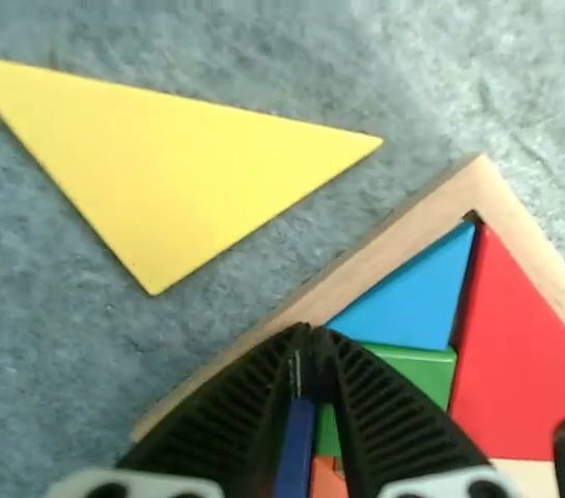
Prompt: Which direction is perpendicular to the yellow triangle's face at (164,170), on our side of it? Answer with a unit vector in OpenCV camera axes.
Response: [-0.09, 0.29, -0.95]

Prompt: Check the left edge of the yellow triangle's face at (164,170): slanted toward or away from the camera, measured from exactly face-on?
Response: Away from the camera.

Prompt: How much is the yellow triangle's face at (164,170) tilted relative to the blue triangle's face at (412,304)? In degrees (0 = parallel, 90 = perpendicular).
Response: 3°.

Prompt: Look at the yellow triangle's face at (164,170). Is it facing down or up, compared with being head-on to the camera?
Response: Down.

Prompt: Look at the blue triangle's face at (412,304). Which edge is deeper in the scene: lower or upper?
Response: The lower edge.

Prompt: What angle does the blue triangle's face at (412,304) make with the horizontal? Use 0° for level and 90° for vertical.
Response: 2°.

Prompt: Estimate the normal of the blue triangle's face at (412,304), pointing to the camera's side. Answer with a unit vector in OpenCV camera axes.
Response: [-0.14, 0.30, -0.94]

